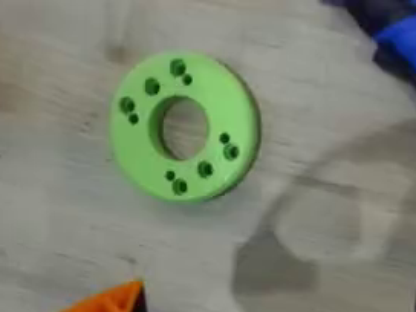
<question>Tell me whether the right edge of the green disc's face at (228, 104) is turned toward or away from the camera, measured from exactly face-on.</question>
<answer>Toward the camera</answer>
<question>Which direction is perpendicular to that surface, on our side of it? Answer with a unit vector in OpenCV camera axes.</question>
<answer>x=-0.26, y=-0.02, z=-0.96</answer>
